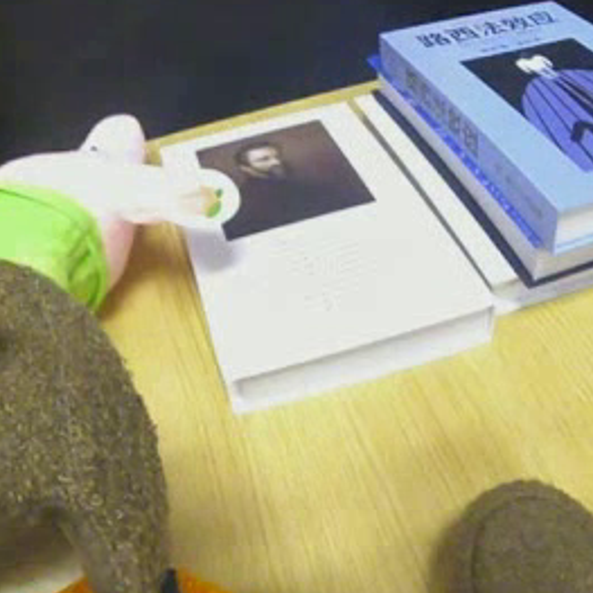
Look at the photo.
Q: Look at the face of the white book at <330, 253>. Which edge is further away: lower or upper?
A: The upper edge
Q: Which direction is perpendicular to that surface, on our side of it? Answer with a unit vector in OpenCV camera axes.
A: [-0.12, -0.67, -0.73]
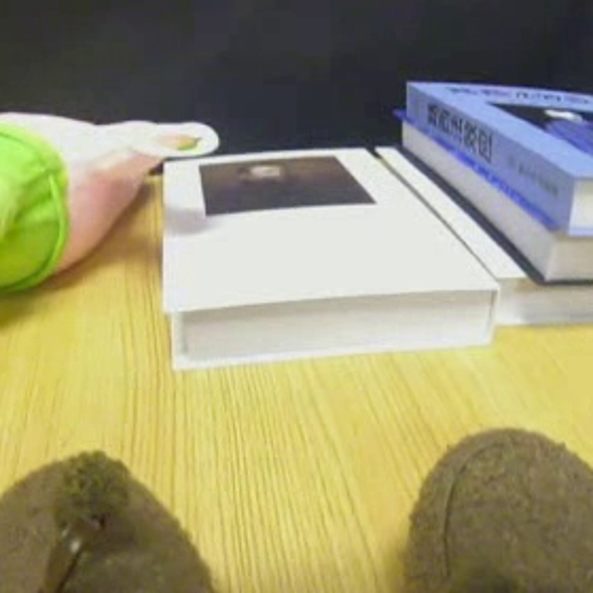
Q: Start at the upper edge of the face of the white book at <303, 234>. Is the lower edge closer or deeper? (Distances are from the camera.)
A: Closer
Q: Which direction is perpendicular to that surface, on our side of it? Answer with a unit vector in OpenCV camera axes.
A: [-0.04, -0.86, -0.50]
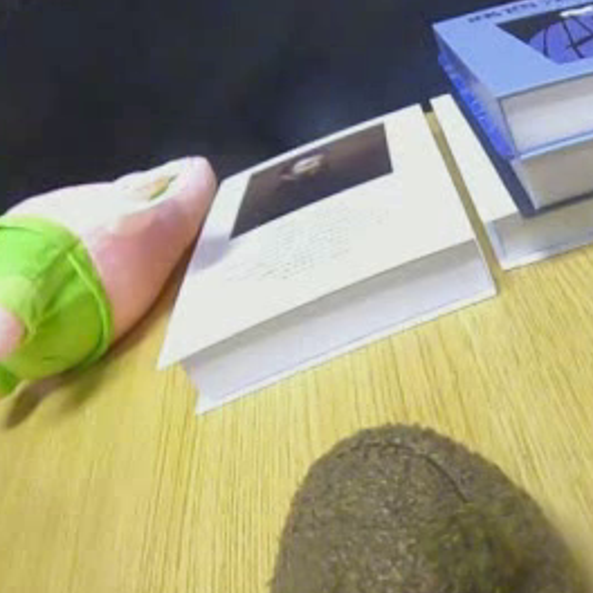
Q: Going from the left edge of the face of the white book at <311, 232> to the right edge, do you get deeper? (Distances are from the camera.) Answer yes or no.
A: No
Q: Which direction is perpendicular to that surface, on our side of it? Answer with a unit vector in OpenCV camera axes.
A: [-0.46, -0.76, -0.46]
